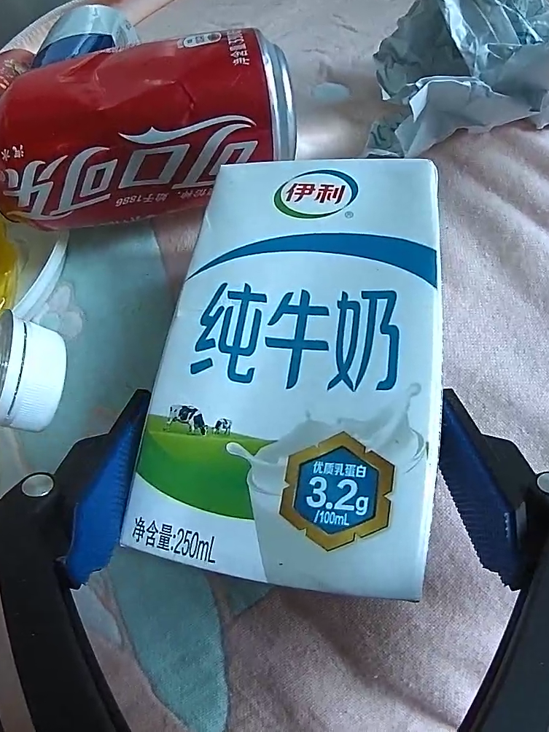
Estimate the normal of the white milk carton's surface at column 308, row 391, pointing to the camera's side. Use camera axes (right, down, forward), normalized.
[-0.22, -0.37, -0.90]
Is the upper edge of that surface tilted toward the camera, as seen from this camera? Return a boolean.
False
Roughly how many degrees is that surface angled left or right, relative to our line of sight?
9° left
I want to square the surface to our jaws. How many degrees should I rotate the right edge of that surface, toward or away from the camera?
Turn it 11° away from the camera
